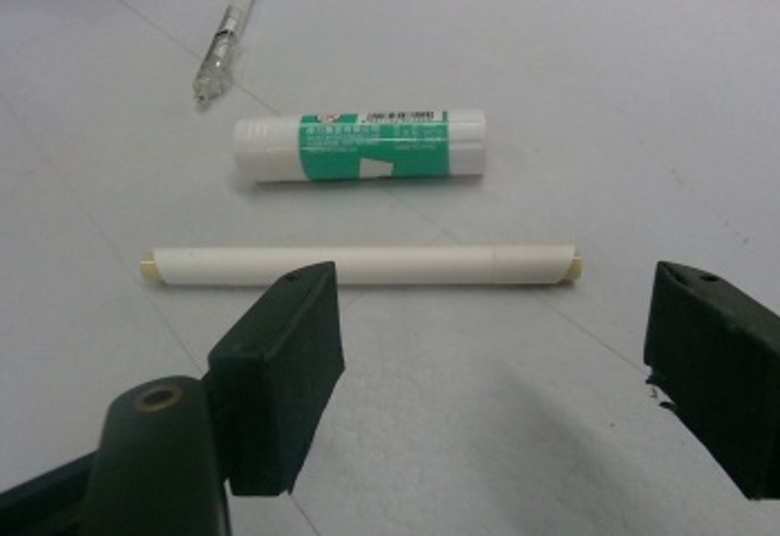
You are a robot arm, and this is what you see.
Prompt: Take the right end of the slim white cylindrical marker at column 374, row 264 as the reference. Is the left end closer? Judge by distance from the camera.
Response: no

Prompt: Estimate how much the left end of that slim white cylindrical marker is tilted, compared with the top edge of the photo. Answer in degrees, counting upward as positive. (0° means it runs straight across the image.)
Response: 0

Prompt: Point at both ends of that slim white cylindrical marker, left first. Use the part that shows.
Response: column 141, row 263 and column 579, row 266

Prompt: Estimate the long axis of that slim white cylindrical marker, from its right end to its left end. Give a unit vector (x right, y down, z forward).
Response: (-0.99, -0.01, 0.16)

